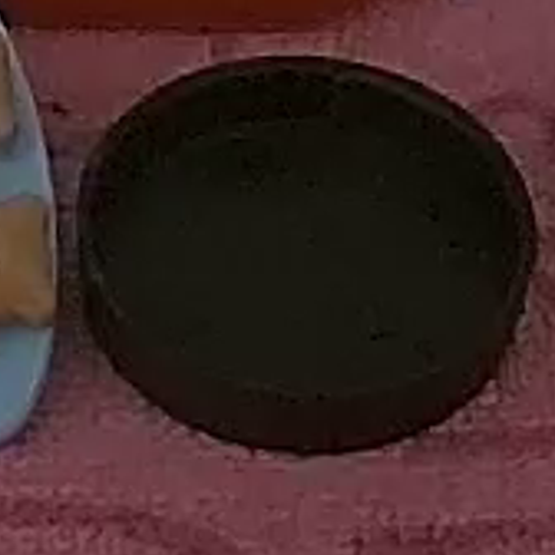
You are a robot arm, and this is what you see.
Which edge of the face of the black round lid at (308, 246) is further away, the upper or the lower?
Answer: Upper.
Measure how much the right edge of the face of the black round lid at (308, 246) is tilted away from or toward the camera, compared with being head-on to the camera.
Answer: 6 degrees away.
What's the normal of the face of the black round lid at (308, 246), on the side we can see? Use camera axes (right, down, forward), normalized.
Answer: [0.07, -0.59, -0.81]
